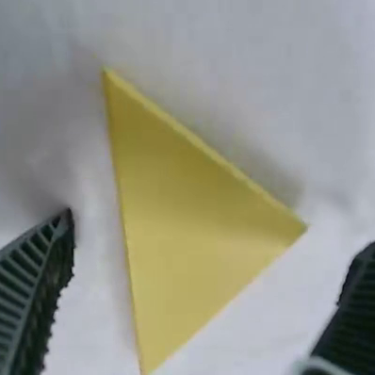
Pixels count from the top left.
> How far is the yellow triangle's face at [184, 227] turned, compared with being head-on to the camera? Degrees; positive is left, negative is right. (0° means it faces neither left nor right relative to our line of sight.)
-13
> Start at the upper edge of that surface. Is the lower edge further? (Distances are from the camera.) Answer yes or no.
Yes.
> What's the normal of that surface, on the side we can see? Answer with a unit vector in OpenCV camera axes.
(0.20, 0.45, -0.87)
